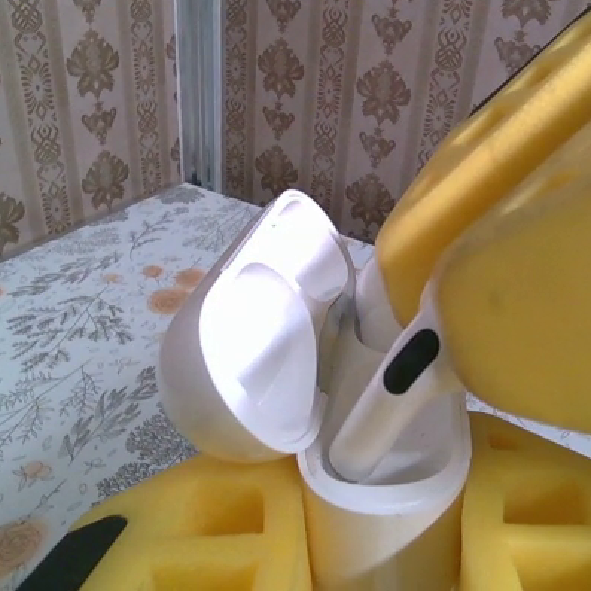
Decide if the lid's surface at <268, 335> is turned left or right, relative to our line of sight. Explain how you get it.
Normal (right, down, forward): x=0.68, y=-0.49, z=-0.54
Result: Right.

